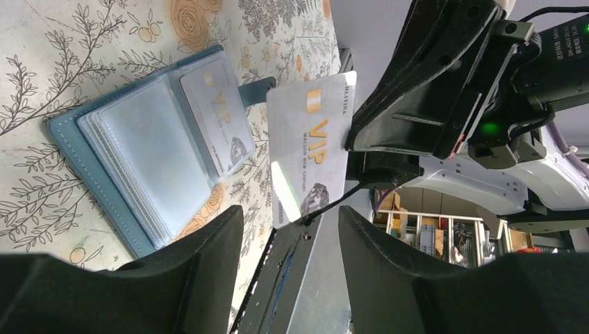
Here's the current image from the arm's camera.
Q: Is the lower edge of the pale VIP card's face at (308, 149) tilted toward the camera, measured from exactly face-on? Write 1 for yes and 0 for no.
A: 0
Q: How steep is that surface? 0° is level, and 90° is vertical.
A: 37°
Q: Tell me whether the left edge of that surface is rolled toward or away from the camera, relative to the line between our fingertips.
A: Toward
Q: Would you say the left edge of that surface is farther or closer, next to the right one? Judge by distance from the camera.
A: Closer
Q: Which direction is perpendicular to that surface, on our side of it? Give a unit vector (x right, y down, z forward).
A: (0.54, 0.46, -0.71)
